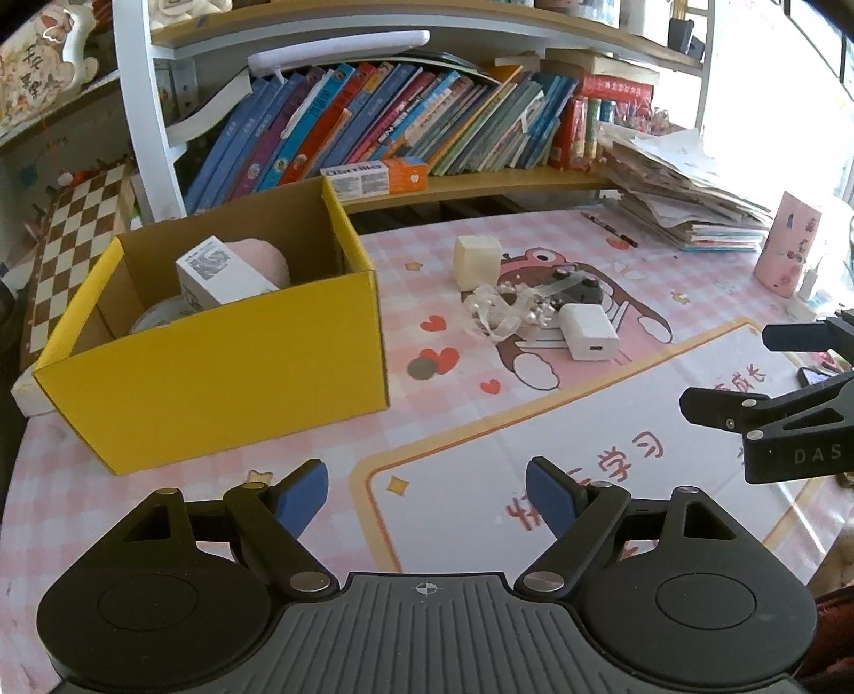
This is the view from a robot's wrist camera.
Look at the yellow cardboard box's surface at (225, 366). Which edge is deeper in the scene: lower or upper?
lower
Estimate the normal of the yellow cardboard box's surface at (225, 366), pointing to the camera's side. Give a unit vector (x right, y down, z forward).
x=0.34, y=0.62, z=-0.71
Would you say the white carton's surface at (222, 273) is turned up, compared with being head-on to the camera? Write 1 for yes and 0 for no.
1
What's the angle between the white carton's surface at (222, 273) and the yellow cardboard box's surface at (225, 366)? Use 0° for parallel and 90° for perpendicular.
68°
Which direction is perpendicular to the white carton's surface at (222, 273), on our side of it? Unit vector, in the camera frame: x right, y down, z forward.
x=0.35, y=-0.49, z=-0.80
